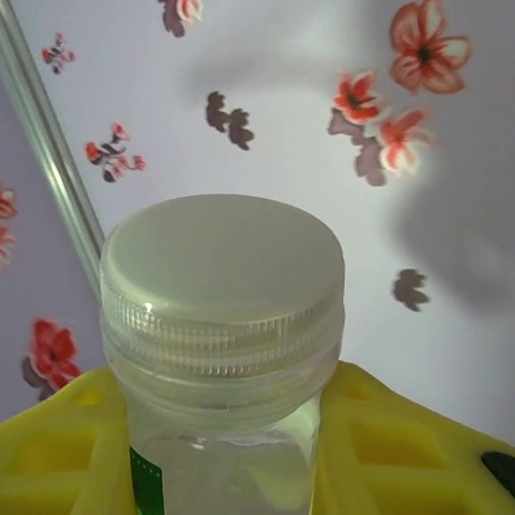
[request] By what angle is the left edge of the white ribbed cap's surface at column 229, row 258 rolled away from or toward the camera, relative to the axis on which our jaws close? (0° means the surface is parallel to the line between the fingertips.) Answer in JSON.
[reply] {"direction": "toward", "degrees": 1}
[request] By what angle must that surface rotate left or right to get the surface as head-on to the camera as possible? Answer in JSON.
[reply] {"turn": "left", "degrees": 1}
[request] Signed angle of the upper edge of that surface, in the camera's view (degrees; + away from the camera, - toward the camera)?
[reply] 57
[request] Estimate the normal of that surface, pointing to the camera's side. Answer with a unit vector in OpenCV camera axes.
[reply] (0.04, -0.84, -0.54)
